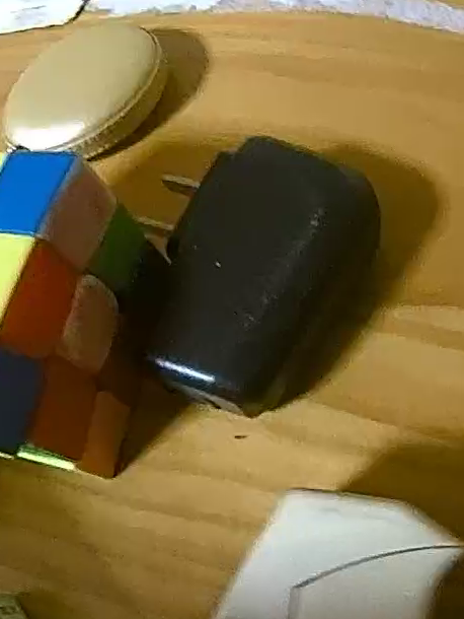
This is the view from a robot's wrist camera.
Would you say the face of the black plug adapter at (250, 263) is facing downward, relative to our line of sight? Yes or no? No
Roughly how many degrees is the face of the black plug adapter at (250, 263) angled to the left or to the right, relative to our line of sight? Left by 13 deg
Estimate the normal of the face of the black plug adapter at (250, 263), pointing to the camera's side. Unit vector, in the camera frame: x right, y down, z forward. [-0.23, -0.34, -0.91]
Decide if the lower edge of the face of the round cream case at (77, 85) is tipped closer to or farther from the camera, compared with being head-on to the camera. Closer
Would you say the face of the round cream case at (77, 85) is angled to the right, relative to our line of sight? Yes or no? No
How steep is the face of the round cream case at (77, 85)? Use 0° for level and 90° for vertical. 2 deg
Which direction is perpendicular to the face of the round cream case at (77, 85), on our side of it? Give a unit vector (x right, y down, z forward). [-0.28, -0.36, -0.89]
